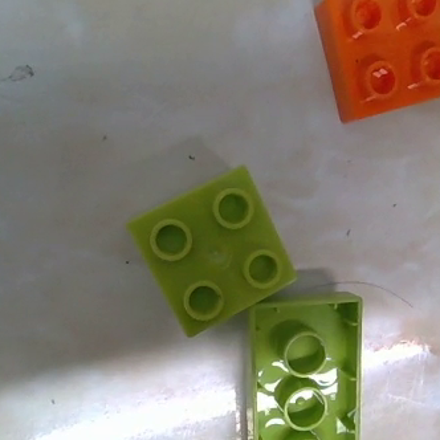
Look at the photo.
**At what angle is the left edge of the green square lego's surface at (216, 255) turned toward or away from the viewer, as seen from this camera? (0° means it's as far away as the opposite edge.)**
Toward the viewer by 5 deg.

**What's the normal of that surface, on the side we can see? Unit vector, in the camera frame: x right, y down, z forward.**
[0.10, 0.01, -1.00]

